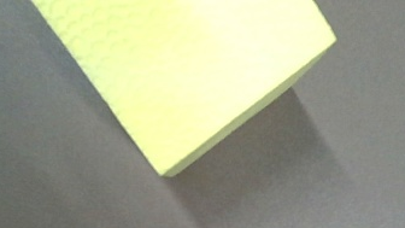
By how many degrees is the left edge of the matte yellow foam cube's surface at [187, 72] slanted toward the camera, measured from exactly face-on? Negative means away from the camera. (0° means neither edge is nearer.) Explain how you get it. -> Normal (right, down, forward): (-0.01, -0.13, -0.99)
Result: -3
